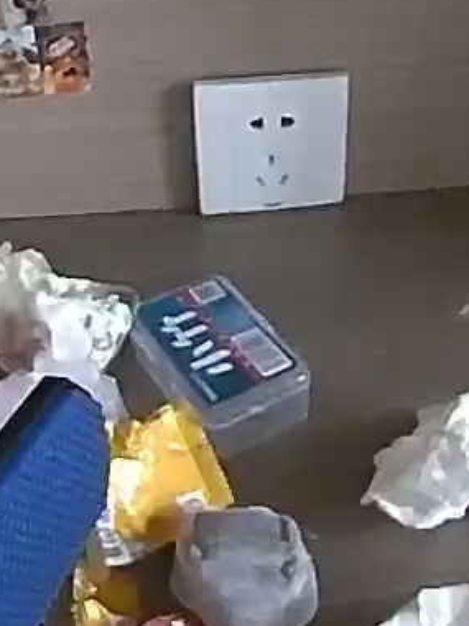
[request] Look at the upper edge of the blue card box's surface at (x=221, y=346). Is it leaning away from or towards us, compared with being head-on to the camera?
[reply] Away from us
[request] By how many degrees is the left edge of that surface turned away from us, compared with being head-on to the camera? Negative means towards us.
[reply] 4
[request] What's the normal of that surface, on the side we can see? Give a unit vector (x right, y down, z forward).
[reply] (-0.04, -0.74, -0.67)
